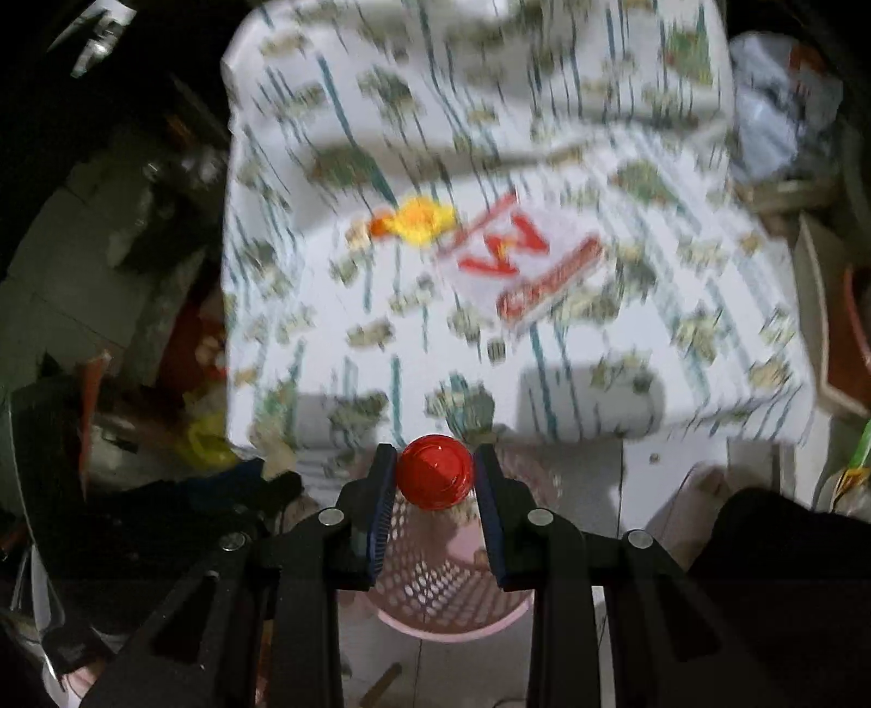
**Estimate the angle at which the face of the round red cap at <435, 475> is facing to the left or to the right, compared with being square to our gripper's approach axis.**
8° to the left

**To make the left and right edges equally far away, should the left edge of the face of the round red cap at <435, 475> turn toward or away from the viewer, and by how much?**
turn it 7° toward the viewer

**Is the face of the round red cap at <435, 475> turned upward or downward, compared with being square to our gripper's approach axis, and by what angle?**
33° upward

